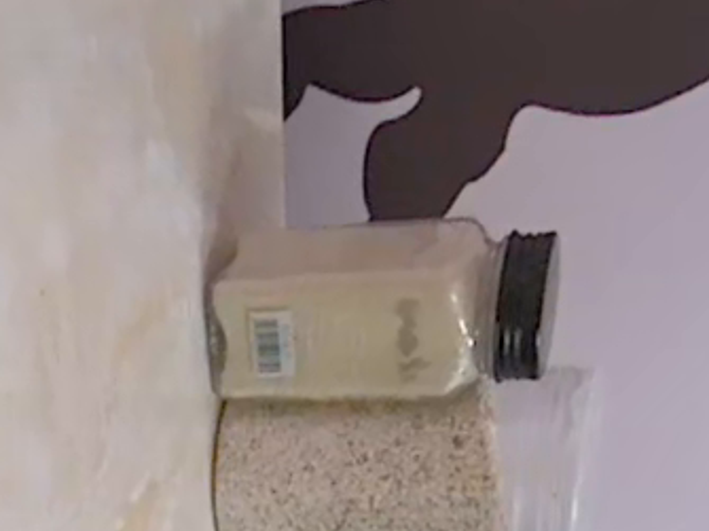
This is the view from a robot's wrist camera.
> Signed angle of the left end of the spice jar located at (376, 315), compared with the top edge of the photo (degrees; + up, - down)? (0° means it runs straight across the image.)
-2
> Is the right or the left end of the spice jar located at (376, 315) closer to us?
right
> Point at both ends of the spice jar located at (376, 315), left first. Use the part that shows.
(212, 322) and (552, 308)
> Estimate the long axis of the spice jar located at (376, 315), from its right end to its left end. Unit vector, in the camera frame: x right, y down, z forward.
(-0.97, -0.01, 0.24)
